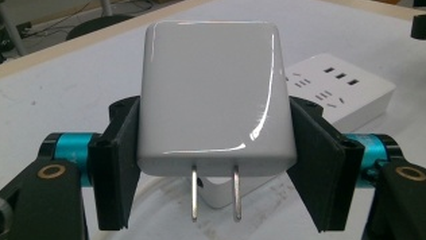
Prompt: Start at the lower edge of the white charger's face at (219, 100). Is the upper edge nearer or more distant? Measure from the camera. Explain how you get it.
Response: Normal (right, down, forward): x=0.07, y=-0.40, z=-0.91
Result: more distant

